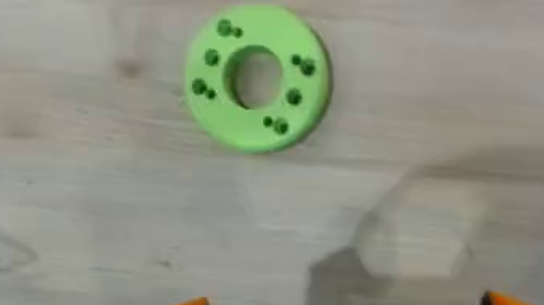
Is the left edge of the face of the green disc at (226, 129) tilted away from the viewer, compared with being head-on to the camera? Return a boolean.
True
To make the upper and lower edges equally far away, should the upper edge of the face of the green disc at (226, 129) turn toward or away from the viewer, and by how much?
Turn it 7° toward the viewer.
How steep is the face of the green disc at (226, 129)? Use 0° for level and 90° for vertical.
0°.
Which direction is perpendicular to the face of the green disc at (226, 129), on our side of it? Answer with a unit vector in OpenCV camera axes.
x=-0.24, y=-0.09, z=-0.97
